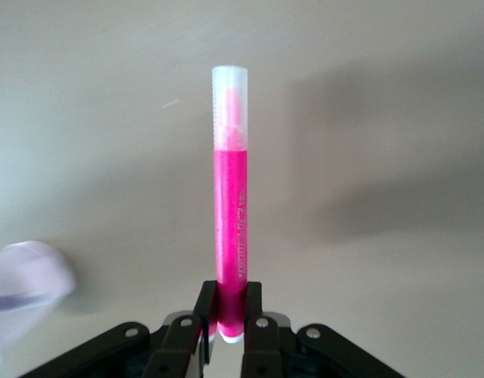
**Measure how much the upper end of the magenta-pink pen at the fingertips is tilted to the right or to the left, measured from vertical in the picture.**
0 degrees

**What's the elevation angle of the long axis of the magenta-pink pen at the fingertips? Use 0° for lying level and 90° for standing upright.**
12 degrees

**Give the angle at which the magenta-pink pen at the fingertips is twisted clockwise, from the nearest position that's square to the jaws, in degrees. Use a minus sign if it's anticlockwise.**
1

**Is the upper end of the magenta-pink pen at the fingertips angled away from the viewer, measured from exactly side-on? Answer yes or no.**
no

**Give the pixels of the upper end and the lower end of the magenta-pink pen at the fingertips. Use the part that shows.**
(231, 66) and (232, 342)

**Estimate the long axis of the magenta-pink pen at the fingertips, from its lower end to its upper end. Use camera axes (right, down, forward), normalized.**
[0.00, -0.98, -0.19]

